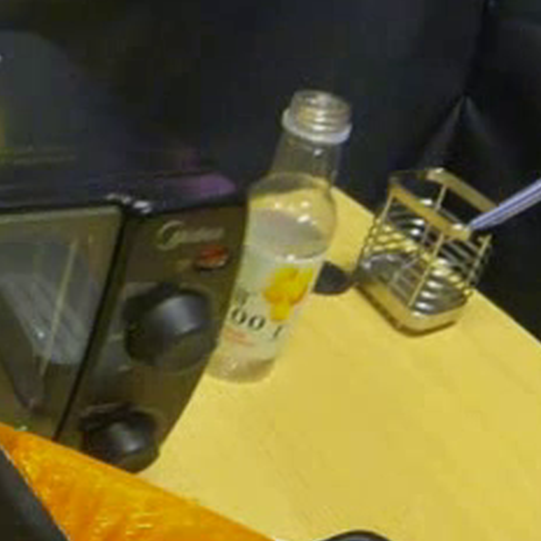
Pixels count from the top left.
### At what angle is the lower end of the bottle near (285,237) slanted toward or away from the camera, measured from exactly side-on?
Away by 15 degrees

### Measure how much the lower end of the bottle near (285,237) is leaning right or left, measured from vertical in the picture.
Left by 17 degrees

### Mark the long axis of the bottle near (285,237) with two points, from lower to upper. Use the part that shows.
(233,380) and (319,90)

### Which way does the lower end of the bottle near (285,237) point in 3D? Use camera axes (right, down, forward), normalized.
(-0.26, 0.92, 0.30)

